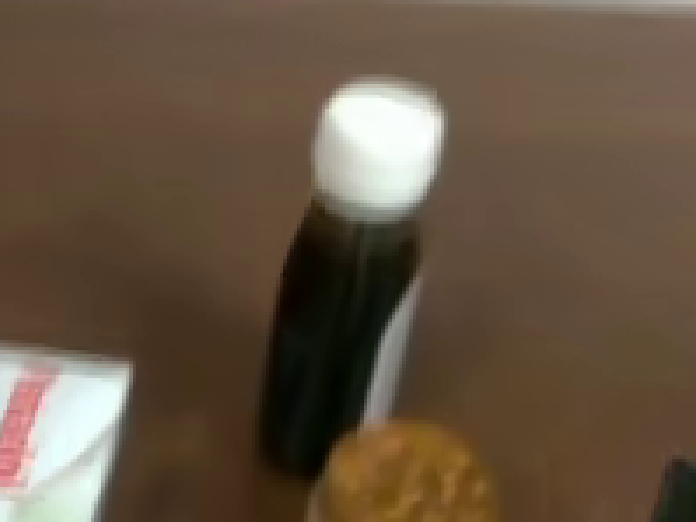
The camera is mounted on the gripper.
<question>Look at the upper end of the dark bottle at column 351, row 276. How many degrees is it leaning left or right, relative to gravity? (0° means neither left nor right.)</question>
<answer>2 deg right</answer>
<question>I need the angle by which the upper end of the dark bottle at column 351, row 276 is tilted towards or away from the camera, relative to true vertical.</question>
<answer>6 deg away from the camera</answer>
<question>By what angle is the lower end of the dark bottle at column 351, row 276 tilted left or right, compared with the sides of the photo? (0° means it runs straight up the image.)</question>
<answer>12 deg left</answer>
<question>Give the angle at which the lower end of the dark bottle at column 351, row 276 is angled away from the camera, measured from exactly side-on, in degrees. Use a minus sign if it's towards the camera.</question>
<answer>32</answer>
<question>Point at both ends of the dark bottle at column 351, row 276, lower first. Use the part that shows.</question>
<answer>column 307, row 478 and column 394, row 80</answer>
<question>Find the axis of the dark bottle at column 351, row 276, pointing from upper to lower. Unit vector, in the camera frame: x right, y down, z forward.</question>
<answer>[-0.19, 0.84, 0.50]</answer>
